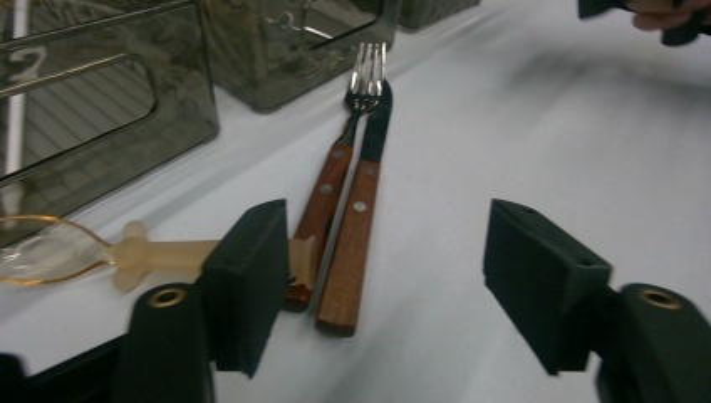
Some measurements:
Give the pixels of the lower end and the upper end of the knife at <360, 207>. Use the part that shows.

<333, 334> and <386, 81>

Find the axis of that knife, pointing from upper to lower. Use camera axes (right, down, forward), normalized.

x=-0.15, y=0.67, z=-0.72

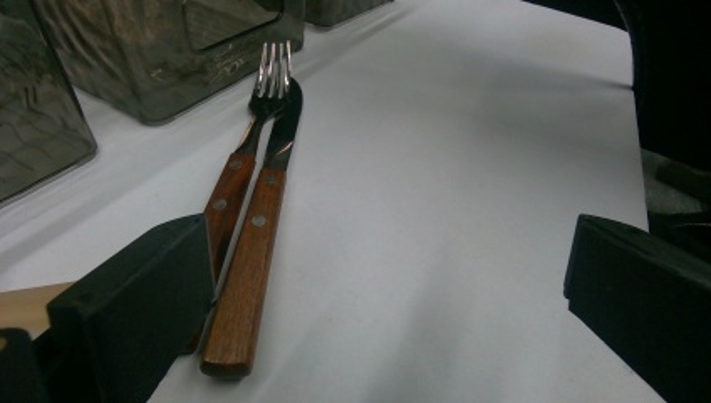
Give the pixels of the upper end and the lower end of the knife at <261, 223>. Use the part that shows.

<297, 81> and <221, 377>

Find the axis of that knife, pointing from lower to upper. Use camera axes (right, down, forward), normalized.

x=-0.01, y=-0.67, z=0.74

